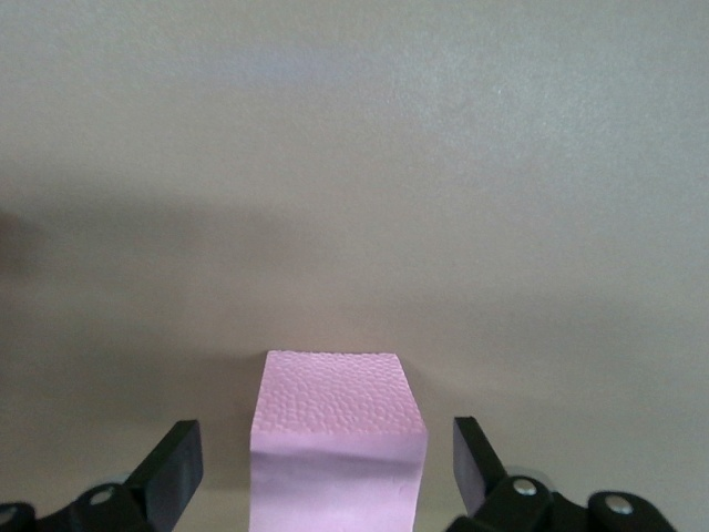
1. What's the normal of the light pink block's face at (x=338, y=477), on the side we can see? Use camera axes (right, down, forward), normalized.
x=0.09, y=0.23, z=-0.97
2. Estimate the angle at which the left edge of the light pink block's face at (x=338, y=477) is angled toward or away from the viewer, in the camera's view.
Toward by 4°
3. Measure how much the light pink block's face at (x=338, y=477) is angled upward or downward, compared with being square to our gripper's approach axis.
Down by 7°
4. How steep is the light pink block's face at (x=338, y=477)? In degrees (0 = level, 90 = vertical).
1°
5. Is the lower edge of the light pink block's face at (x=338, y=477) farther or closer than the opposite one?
Farther
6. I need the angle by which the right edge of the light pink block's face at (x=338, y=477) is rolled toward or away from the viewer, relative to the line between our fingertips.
Away by 5°
